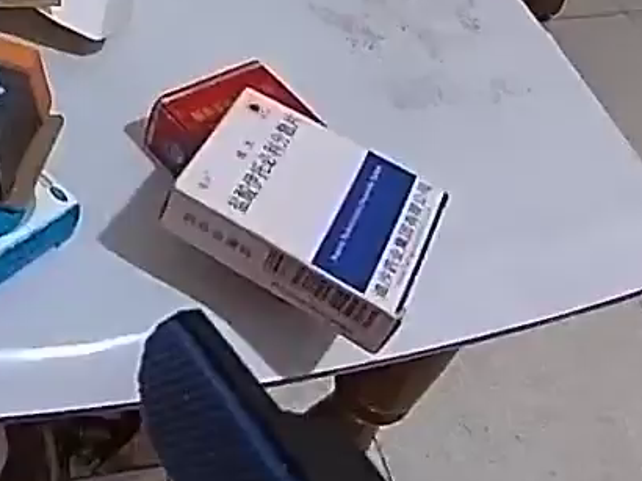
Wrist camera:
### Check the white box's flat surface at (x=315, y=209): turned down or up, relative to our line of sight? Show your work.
Normal (right, down, forward): [0.34, -0.62, -0.71]
Result: up

